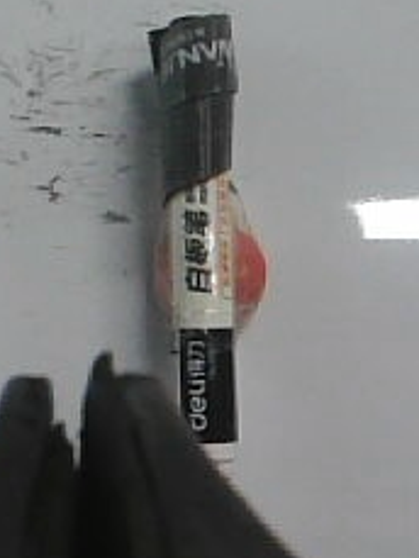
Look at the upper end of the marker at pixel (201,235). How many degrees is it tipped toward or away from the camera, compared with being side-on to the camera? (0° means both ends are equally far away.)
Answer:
3° away from the camera.
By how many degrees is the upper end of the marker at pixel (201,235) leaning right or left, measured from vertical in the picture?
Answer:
2° left.
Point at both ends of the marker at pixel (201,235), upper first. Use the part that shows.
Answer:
(192,15) and (210,459)
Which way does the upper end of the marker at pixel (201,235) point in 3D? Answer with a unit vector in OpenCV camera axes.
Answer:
[-0.04, -1.00, 0.02]
